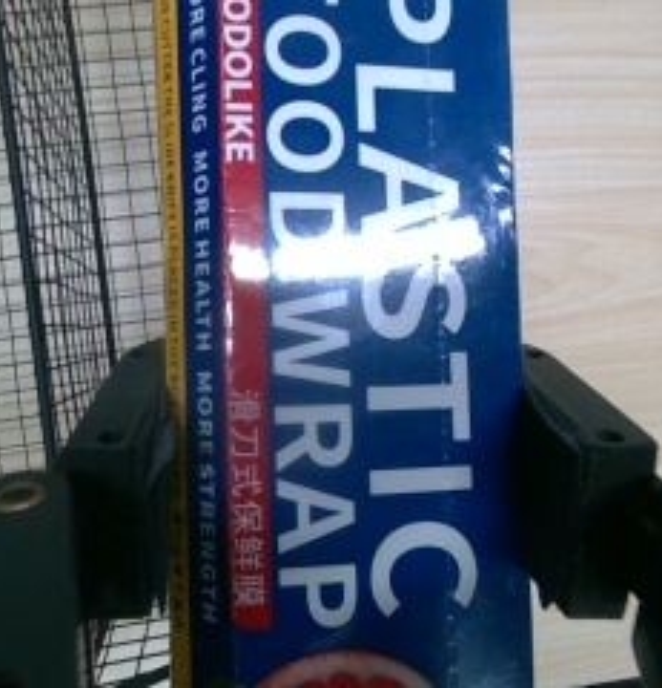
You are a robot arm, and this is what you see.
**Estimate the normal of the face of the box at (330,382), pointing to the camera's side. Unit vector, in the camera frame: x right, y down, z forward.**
x=0.24, y=-0.08, z=-0.97

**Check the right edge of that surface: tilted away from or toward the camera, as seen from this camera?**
Away.

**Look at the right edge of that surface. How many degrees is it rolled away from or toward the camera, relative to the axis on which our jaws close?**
8 degrees away.

